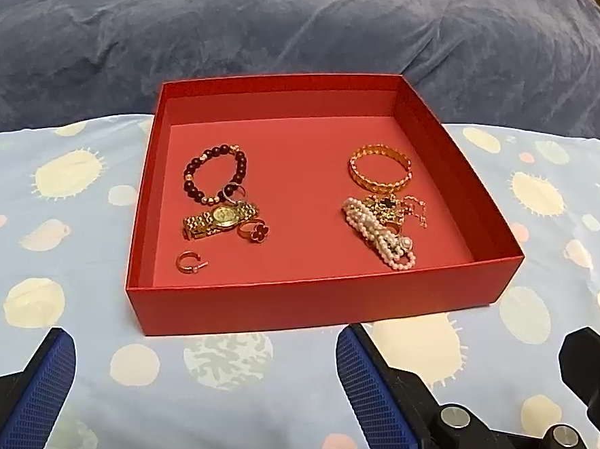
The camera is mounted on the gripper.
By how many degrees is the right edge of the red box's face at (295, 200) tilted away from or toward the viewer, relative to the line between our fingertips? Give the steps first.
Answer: Normal (right, down, forward): (0.08, -0.69, -0.72)
Line between the fingertips: (0.97, 0.01, 0.23)
Result: Toward the viewer by 6 degrees.
